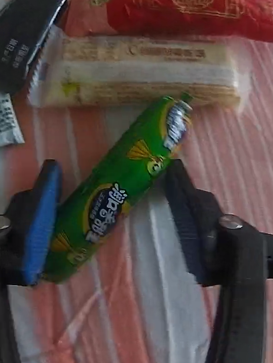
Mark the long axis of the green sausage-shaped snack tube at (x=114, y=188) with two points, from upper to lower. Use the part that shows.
(x=183, y=92) and (x=40, y=278)
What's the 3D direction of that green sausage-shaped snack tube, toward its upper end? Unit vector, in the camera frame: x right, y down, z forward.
(0.58, -0.81, 0.07)
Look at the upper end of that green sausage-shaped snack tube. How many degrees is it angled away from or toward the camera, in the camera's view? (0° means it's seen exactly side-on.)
0°
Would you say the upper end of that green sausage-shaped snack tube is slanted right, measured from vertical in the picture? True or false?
True
